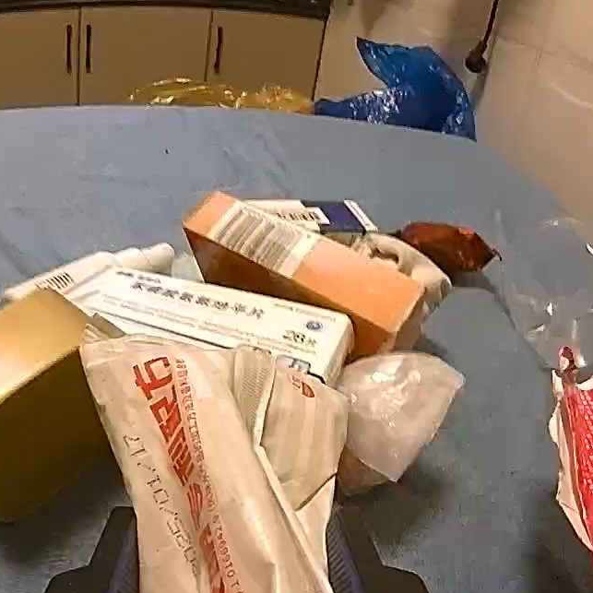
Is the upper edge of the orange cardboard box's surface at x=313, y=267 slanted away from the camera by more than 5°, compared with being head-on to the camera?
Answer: Yes.
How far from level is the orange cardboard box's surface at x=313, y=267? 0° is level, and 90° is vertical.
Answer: 36°.
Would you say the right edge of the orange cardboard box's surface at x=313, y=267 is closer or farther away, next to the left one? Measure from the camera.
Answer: Closer.
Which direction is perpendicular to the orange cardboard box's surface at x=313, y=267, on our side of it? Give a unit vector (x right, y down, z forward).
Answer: x=-0.15, y=-0.43, z=-0.89
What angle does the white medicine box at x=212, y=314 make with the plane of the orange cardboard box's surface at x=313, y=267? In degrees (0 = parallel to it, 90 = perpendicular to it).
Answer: 4°.
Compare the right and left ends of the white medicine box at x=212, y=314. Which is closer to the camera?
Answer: Right.
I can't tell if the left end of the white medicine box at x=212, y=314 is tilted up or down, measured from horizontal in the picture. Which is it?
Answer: Up.
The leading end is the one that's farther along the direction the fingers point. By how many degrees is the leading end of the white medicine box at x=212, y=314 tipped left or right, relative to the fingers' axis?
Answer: 72° left.
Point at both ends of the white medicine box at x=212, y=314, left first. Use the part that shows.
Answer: x=72, y=285 and x=352, y=345
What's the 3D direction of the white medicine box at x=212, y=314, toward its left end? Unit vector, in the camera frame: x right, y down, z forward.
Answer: x=-0.96, y=-0.20, z=0.18
